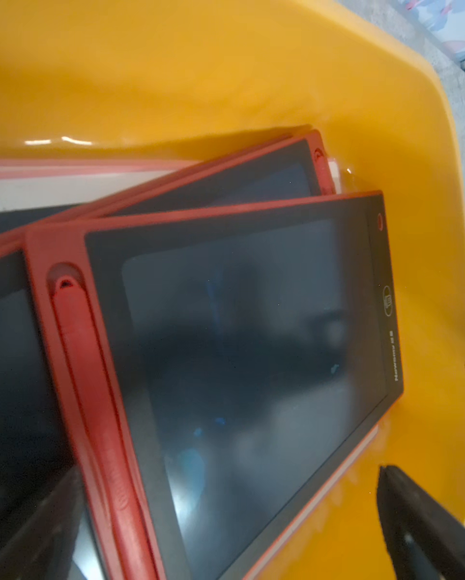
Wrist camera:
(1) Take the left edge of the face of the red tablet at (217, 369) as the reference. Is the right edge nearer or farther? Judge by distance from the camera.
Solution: farther
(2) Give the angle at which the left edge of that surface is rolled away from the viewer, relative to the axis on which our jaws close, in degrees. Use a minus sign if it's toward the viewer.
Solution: -40
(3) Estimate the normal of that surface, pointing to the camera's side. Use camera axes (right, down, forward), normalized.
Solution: x=0.65, y=-0.02, z=-0.76
